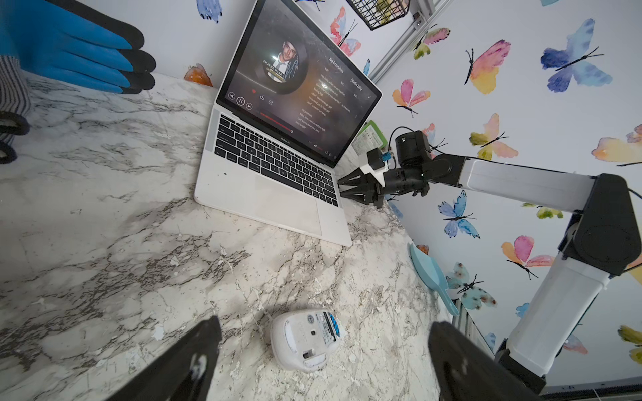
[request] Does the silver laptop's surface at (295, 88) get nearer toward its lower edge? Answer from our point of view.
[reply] No.
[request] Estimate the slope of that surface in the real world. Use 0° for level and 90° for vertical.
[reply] 73°.
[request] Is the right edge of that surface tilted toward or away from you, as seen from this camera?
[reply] Away from me.
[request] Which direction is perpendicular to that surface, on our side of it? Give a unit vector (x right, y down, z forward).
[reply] (0.34, 0.59, -0.73)
